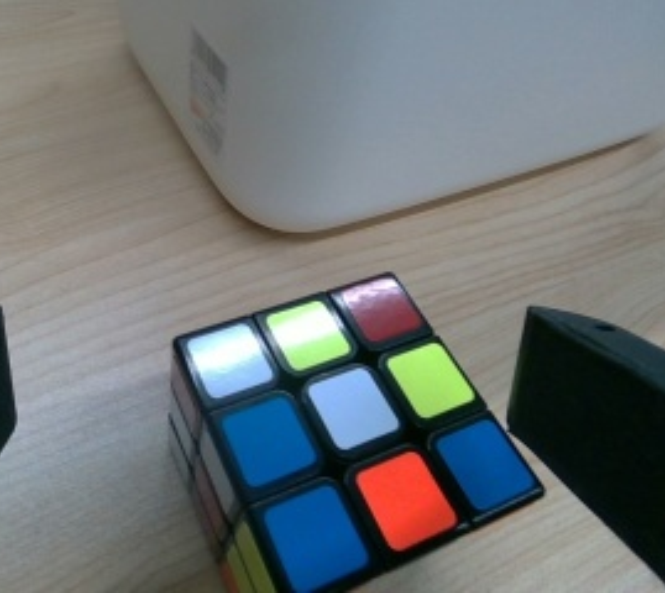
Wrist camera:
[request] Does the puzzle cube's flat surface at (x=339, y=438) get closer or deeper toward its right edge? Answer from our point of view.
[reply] deeper
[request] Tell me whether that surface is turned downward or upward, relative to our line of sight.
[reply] up
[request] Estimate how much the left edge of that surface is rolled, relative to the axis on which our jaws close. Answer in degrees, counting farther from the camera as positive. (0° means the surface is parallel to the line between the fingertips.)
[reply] -5
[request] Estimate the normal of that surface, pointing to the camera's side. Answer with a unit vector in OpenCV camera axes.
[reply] (0.27, -0.55, -0.79)
